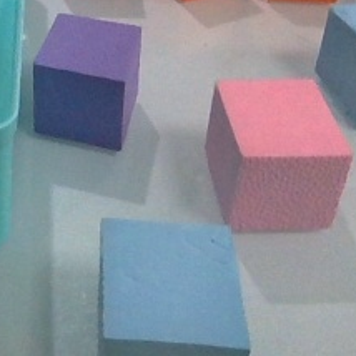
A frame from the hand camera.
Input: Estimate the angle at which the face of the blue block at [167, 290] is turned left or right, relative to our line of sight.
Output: 8° right
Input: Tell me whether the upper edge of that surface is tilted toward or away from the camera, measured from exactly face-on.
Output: away from the camera
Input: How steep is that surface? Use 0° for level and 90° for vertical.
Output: 1°
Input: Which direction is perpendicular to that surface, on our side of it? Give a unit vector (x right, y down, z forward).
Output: x=0.12, y=-0.66, z=-0.74
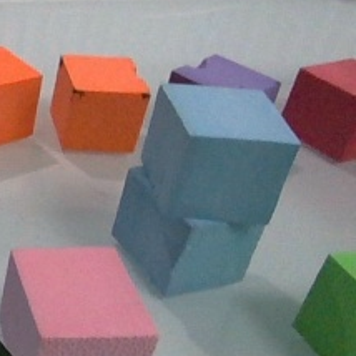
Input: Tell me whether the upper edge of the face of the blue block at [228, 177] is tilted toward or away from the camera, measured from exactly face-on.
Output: toward the camera
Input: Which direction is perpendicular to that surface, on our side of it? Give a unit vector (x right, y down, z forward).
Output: x=0.23, y=0.62, z=-0.75
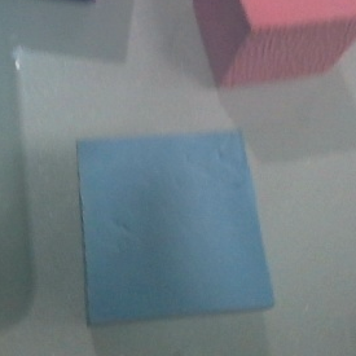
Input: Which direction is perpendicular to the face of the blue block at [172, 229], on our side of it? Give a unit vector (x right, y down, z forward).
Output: x=0.17, y=-0.26, z=-0.95
